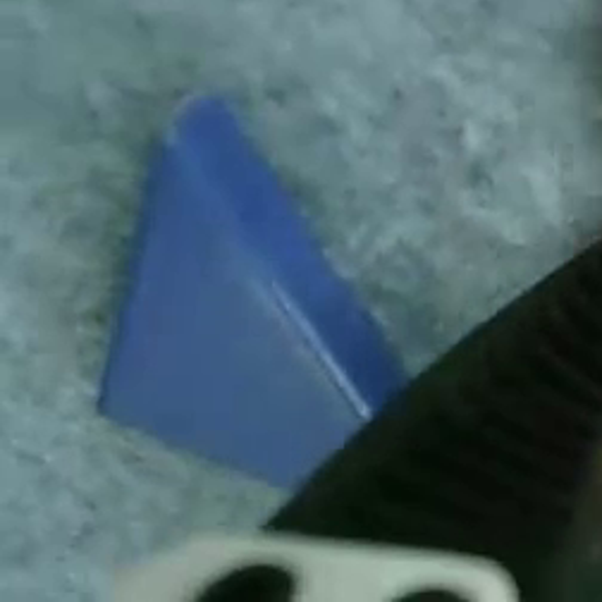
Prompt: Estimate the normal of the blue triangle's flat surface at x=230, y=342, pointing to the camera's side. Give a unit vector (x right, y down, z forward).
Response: x=-0.37, y=0.59, z=-0.72

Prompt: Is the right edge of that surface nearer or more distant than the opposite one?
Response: nearer

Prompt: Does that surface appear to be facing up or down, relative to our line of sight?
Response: down

